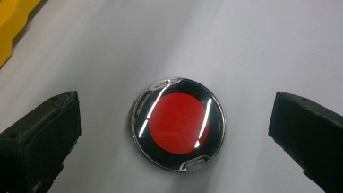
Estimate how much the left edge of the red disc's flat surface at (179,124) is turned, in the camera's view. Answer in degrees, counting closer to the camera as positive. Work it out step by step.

Normal (right, down, forward): [0.09, -0.30, -0.95]
Result: 7

